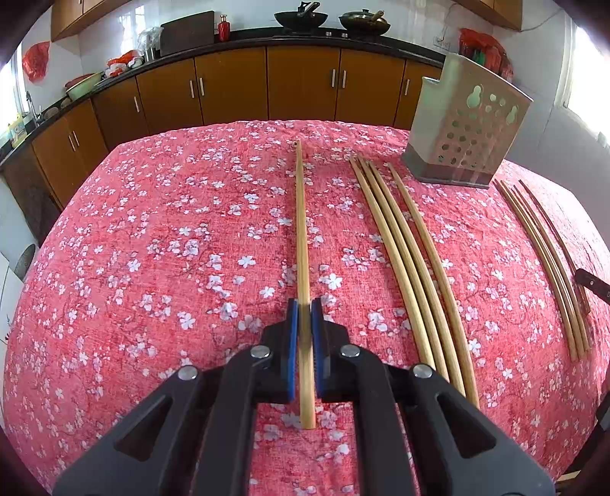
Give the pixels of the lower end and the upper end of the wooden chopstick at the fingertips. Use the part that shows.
<308, 429> and <298, 140>
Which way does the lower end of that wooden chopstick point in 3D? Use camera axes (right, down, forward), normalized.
(0.03, 0.78, -0.63)
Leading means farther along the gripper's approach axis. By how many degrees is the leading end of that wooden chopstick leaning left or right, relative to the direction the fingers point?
2 deg left
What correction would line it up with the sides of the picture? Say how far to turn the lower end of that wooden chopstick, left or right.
turn it 2 deg left
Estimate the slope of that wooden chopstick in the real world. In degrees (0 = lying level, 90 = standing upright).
0 deg
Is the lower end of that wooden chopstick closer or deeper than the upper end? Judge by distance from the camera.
closer
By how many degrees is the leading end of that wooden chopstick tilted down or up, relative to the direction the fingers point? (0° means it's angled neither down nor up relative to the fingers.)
36 deg up
